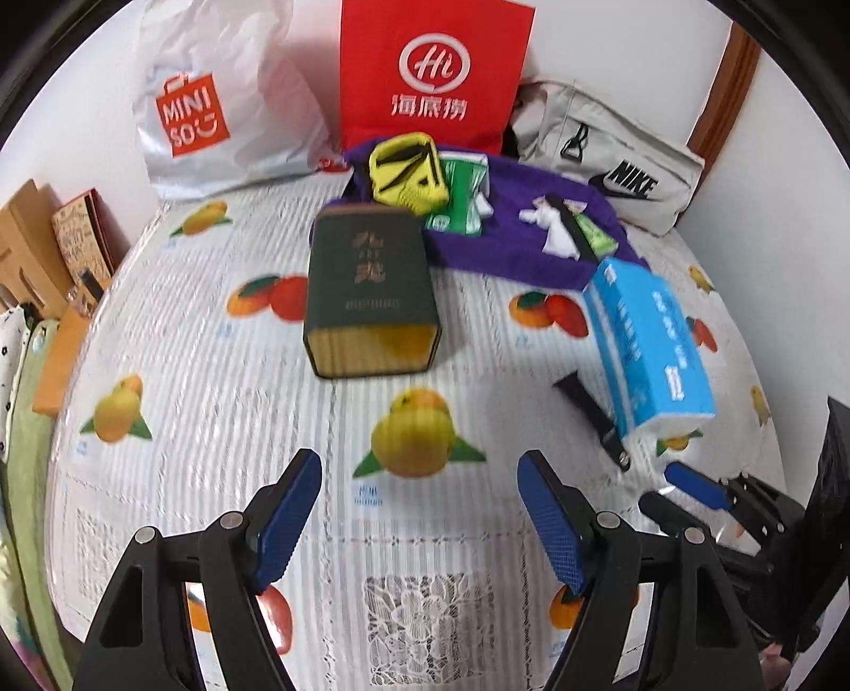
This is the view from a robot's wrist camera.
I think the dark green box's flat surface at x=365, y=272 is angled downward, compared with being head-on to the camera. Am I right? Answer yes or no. no
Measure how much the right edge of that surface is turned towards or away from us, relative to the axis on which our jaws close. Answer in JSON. {"direction": "away", "degrees": 5}
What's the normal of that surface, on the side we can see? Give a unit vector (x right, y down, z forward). [0.12, -0.52, -0.84]
